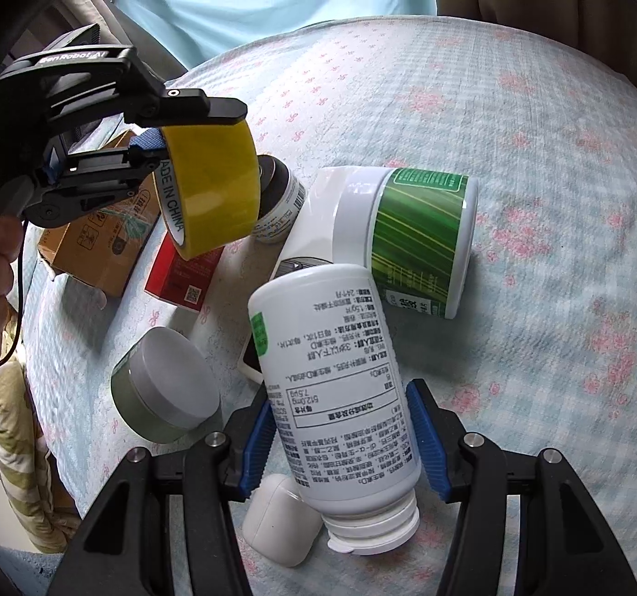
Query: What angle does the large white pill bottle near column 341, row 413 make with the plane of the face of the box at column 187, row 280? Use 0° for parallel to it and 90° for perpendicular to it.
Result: 27°
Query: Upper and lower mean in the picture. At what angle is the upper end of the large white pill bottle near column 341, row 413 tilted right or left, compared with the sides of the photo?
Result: 15° left
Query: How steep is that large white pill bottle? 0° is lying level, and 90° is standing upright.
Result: 13°
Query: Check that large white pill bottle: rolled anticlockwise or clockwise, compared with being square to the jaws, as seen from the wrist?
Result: anticlockwise
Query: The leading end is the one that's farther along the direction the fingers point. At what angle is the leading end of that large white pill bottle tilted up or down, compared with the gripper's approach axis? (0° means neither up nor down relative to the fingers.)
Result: 67° up
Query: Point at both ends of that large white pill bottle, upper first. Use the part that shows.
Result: column 305, row 269 and column 381, row 552
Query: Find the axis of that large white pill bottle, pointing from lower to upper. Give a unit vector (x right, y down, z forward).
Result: x=-0.23, y=-0.95, z=0.21
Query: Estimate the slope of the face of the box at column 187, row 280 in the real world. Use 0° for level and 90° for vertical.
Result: 77°
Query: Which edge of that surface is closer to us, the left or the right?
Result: left
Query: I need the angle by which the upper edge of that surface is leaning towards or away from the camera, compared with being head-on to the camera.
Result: 7° towards
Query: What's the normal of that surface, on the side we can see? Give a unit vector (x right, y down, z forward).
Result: x=0.76, y=0.16, z=-0.63
